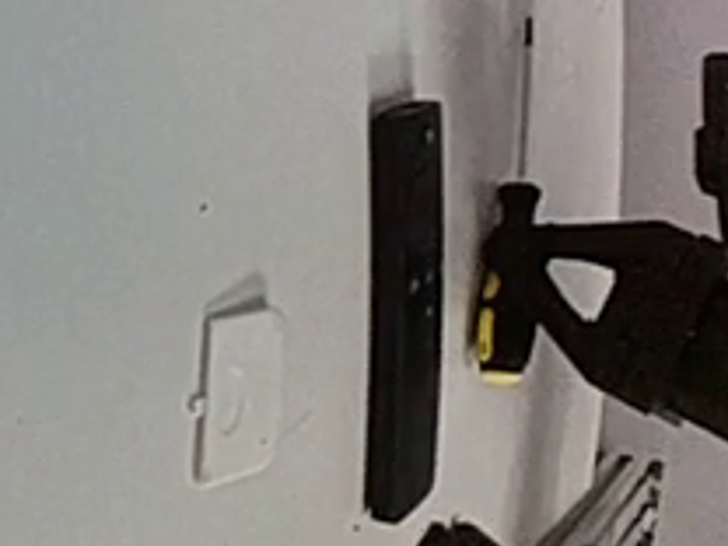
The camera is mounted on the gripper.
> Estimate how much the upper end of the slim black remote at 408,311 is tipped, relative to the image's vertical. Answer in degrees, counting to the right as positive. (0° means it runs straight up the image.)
2
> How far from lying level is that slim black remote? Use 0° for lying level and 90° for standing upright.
1 degree
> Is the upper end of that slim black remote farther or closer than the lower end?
Closer
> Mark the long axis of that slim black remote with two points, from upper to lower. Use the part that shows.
409,100 and 395,523
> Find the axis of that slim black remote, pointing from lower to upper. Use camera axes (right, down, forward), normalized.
[0.00, -0.96, -0.27]
